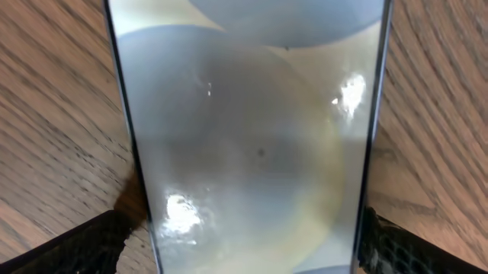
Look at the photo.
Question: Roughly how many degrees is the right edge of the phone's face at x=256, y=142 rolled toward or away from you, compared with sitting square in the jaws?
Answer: 1 degree away from me

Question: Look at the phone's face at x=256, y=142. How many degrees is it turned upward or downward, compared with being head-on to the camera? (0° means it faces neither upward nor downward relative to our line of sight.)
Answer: 19 degrees downward

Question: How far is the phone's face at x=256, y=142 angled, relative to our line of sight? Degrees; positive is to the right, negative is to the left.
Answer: 3

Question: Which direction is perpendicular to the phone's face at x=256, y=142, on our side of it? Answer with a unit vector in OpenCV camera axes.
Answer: [0.00, 0.31, -0.95]

